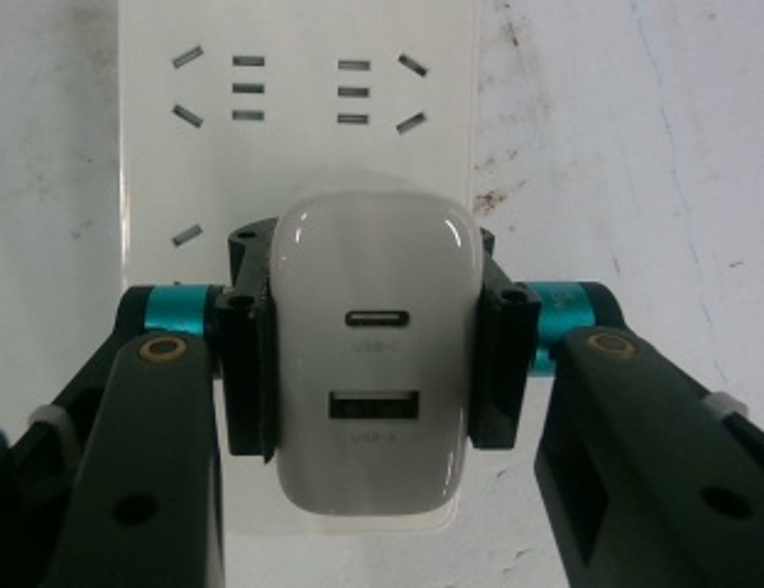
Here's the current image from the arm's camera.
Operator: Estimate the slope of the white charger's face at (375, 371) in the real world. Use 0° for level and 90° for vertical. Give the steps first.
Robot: Normal (right, down, forward): x=0.11, y=0.25, z=-0.96
Up: x=0.18, y=0.09, z=-0.98
Result: 10 degrees
